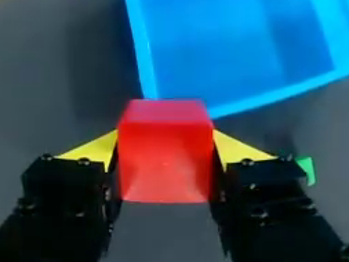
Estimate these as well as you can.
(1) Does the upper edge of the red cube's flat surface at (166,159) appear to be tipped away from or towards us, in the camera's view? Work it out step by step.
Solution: Normal (right, down, forward): (-0.02, 0.25, -0.97)
Result: Towards
